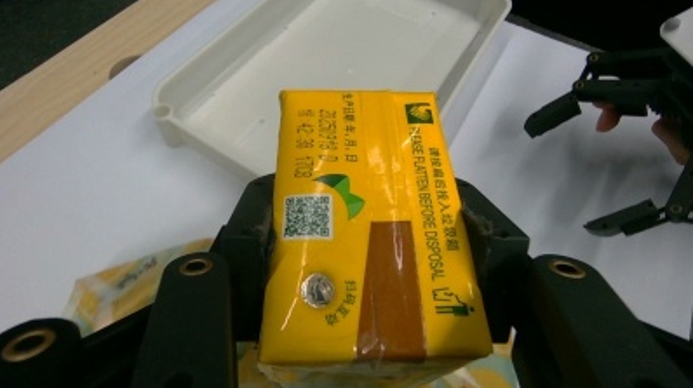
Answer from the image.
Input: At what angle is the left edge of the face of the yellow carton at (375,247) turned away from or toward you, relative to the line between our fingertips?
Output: Toward by 3°
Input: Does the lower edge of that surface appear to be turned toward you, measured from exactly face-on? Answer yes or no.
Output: Yes
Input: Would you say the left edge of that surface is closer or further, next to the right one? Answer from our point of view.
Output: Closer
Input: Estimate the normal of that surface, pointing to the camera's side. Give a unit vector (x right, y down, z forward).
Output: [0.11, -0.54, -0.83]
